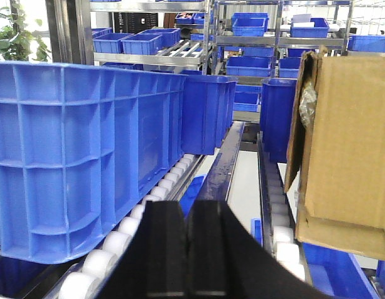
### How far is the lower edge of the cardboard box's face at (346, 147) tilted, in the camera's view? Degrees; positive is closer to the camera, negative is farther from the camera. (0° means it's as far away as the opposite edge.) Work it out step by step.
Normal (right, down, forward): x=-0.30, y=0.18, z=-0.94
Result: -10

